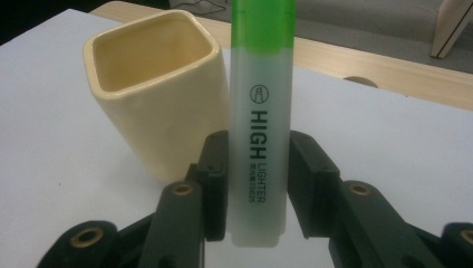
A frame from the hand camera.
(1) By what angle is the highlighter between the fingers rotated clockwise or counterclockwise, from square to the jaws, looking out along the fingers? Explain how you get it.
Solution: Ends: upper (267, 0); lower (252, 247)
Axis, lower to upper (right, down, forward): x=0.05, y=-0.99, z=-0.15
Fingers: x=-0.01, y=-0.31, z=0.95
Result: 2° clockwise
